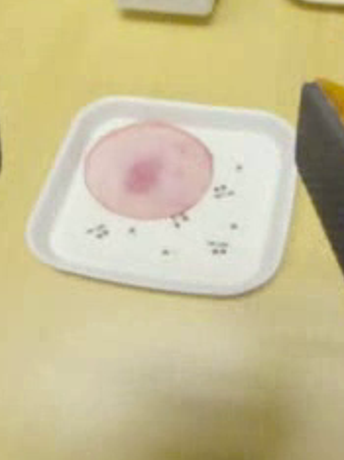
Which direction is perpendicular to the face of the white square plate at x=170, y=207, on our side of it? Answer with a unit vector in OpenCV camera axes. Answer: (-0.07, -0.35, -0.93)
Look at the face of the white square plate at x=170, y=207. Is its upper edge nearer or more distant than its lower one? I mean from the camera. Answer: More distant
